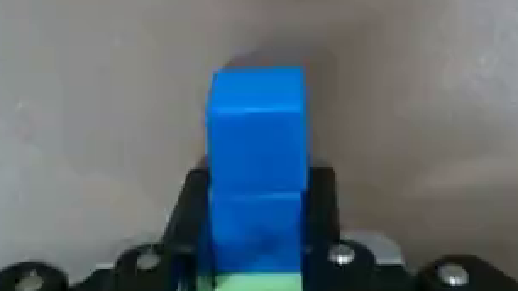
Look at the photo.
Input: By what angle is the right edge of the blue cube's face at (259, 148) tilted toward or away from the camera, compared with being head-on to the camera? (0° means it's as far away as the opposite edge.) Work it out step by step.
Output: Normal (right, down, forward): (0.00, 0.45, -0.89)
Result: 0°.
